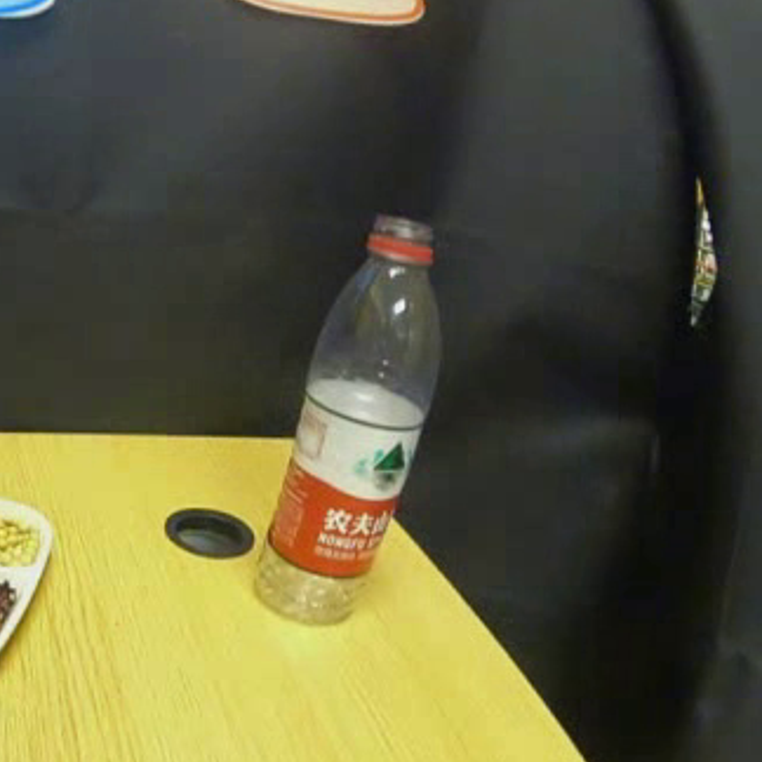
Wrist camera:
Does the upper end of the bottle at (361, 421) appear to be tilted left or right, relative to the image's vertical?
Right
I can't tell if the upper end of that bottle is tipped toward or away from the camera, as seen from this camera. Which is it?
Toward
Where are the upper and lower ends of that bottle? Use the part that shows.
(405, 220) and (291, 617)
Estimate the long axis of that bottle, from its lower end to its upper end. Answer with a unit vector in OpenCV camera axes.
x=0.26, y=-0.96, z=-0.10
